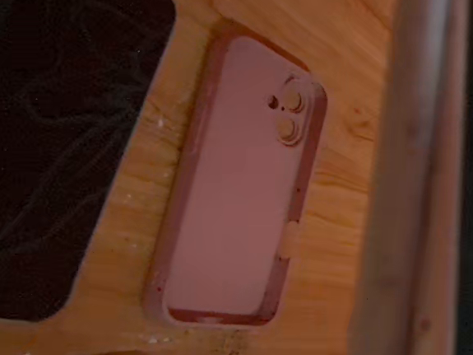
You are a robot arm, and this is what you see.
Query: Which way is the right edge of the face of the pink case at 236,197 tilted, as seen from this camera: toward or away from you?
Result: Away
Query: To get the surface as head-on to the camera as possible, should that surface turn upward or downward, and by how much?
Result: Turn it up by 6°
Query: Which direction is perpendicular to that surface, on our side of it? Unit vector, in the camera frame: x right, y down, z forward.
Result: (0.77, 0.06, -0.63)
